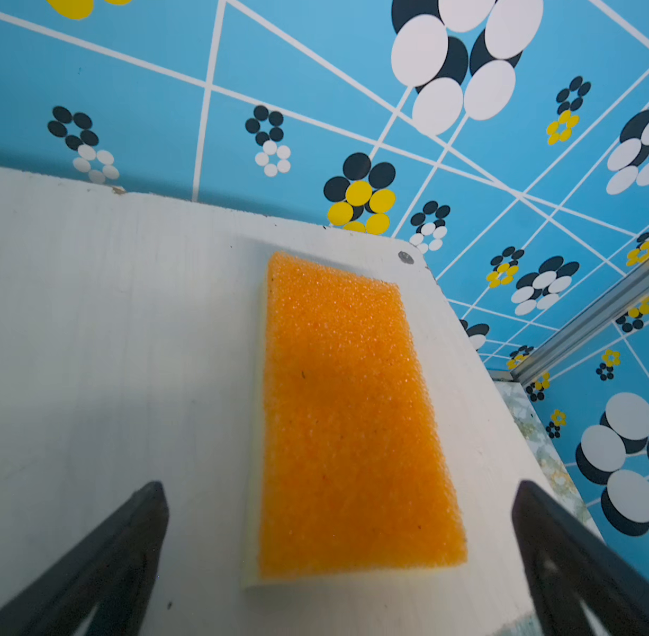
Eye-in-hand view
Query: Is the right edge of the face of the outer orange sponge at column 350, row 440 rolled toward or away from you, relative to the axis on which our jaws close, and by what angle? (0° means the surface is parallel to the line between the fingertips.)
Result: Away by 22 deg.
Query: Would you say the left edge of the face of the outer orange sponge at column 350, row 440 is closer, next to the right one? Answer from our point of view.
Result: Yes.
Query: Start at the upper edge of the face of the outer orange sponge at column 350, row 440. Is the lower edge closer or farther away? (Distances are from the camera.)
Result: Closer.
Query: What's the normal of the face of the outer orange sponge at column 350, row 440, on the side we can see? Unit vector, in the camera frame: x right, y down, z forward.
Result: [0.36, -0.61, -0.71]
